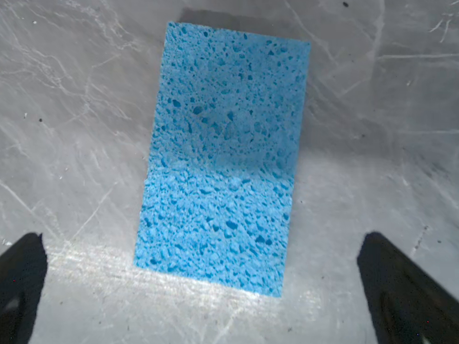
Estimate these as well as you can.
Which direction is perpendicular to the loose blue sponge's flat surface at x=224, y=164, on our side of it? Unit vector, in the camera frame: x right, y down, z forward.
x=0.00, y=0.21, z=-0.98
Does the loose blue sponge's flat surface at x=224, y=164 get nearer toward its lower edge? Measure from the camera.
Nope
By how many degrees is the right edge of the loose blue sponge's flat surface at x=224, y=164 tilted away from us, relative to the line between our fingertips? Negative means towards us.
-5
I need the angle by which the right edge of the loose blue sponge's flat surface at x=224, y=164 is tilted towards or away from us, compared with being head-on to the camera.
1° towards us
